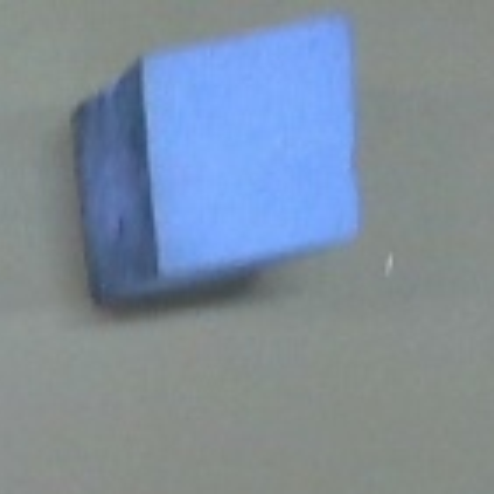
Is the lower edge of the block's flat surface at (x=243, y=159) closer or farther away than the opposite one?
Closer

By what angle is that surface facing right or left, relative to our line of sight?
Right by 19°

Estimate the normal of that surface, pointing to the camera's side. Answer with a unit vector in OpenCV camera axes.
(0.32, -0.12, -0.94)

